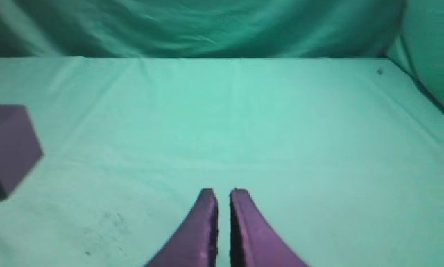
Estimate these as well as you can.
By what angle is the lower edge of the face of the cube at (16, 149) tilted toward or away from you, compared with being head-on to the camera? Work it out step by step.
Normal (right, down, forward): [1.00, 0.02, -0.09]
Result: away by 4°
